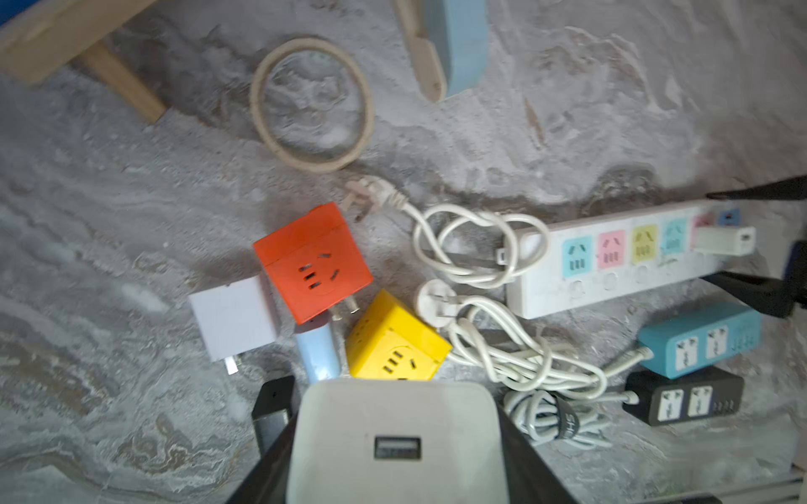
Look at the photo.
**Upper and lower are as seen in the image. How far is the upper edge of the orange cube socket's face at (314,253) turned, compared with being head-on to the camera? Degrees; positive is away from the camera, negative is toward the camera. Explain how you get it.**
Normal (right, down, forward): x=0.26, y=0.11, z=-0.96
Result: -7

